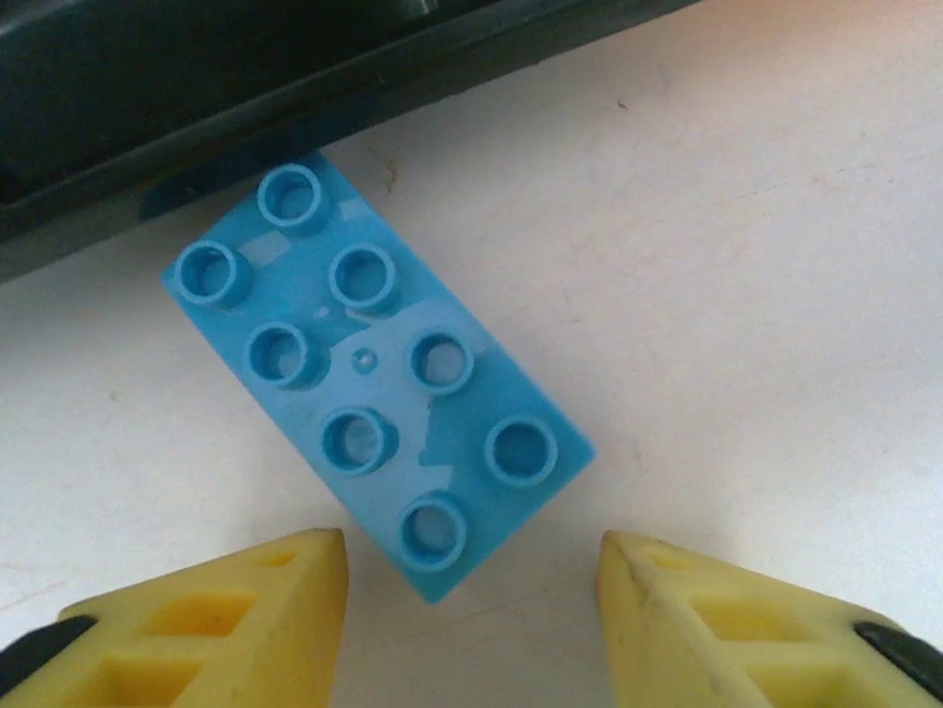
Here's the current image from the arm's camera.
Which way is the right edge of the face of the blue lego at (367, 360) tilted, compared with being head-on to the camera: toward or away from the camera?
toward

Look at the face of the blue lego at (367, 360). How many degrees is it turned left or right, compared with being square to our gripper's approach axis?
6° left

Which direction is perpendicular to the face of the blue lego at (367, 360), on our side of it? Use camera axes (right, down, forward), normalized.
[-0.09, -0.10, -0.99]

